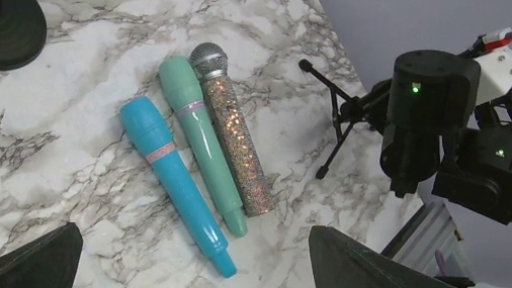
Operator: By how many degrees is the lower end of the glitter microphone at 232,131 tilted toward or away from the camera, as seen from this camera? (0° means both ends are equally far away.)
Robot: Toward by 6°.
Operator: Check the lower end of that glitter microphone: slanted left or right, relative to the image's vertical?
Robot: Right.
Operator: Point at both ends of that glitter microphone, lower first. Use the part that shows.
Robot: 261,214 and 201,44
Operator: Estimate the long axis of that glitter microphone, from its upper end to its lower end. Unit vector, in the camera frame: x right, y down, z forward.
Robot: (0.33, 0.94, -0.05)
